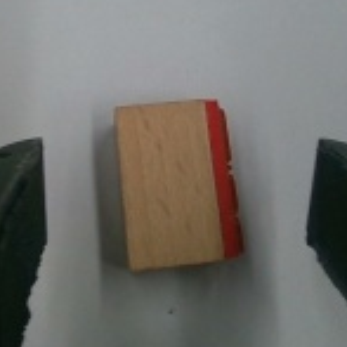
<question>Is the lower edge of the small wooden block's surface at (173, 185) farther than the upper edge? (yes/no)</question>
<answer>no</answer>
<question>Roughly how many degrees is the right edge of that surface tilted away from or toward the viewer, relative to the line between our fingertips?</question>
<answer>away by 2 degrees</answer>
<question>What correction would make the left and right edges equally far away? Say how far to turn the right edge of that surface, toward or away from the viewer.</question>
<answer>turn it toward the viewer by 6 degrees</answer>
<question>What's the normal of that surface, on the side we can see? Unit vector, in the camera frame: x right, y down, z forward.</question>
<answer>(0.11, -0.16, -0.98)</answer>
